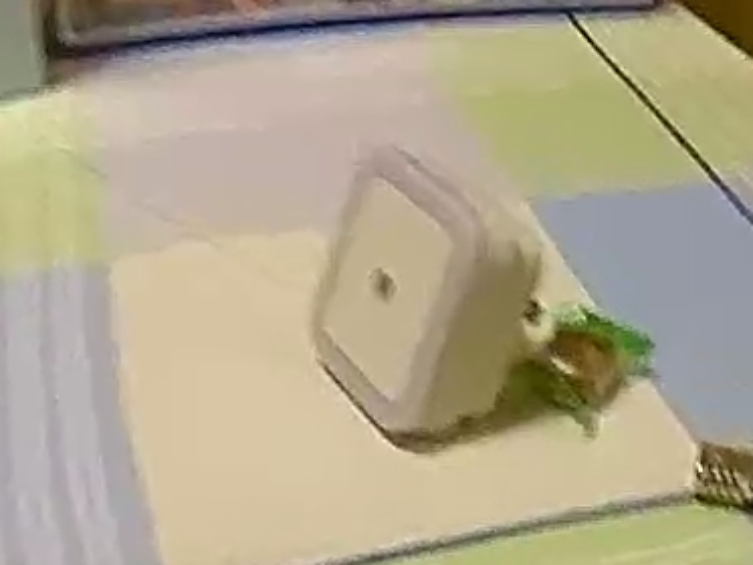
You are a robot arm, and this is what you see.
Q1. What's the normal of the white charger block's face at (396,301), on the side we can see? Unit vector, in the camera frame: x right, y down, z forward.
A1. (-0.79, -0.11, -0.60)

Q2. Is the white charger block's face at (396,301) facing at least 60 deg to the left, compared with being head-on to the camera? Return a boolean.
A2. False

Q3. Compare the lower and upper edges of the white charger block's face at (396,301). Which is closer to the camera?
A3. Lower

